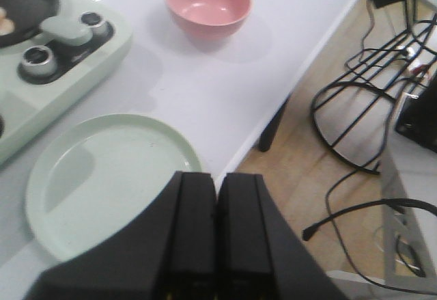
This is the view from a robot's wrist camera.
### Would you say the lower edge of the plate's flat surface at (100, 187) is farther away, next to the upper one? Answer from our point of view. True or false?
false

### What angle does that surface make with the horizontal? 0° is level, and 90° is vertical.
1 degree

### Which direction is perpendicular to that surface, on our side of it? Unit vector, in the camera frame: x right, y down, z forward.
(0.15, -0.48, -0.87)

